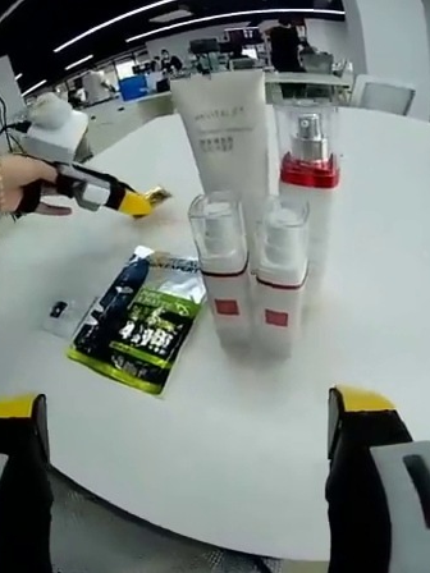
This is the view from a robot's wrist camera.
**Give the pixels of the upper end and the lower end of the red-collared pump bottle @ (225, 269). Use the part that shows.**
(214, 192) and (233, 347)

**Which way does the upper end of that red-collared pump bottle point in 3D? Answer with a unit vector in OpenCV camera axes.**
x=-0.12, y=-0.76, z=-0.64

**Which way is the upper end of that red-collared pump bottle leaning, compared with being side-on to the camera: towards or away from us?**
towards

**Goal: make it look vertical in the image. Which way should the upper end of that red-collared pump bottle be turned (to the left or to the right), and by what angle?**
turn it right by 7°

